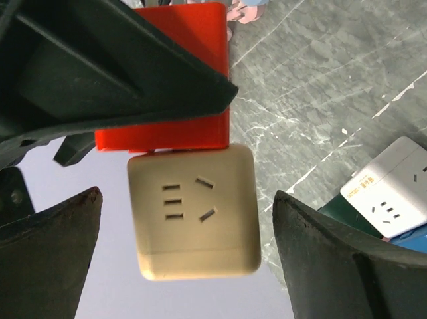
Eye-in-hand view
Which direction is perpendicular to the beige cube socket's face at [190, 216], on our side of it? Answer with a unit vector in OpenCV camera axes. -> x=-0.05, y=0.09, z=-0.99
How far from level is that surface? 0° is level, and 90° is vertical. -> 64°
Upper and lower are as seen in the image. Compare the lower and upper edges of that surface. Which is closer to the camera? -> upper
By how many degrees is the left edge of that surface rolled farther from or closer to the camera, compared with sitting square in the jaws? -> 5° farther
